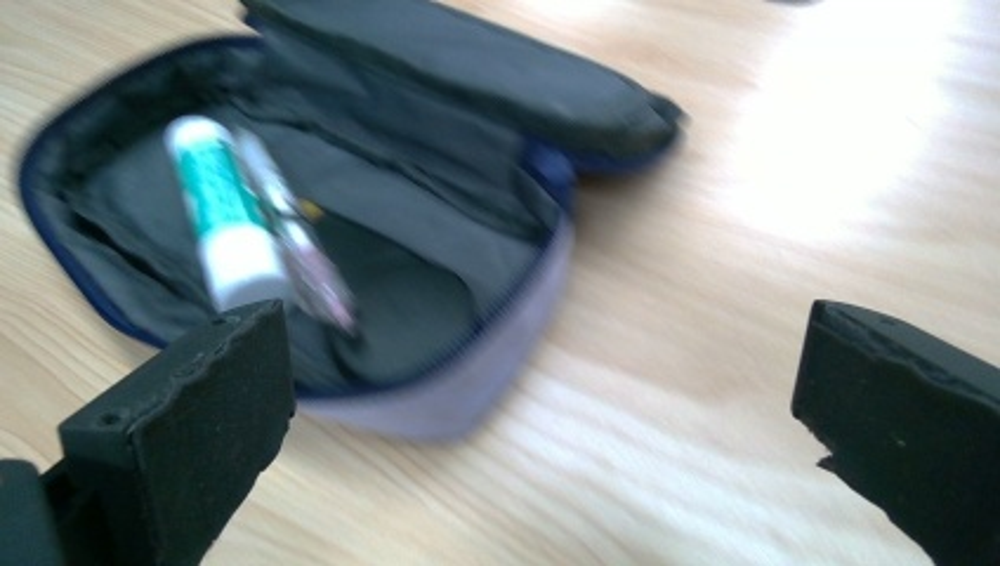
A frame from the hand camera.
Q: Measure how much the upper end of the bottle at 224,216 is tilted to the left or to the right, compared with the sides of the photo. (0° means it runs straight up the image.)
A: Left by 19 degrees
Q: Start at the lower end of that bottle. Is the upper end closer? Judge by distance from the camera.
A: No
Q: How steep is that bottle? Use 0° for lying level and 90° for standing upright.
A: 2 degrees
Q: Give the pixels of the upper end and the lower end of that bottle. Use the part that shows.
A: 189,115 and 257,308
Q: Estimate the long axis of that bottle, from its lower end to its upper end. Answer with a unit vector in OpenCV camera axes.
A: (-0.50, -0.68, 0.53)
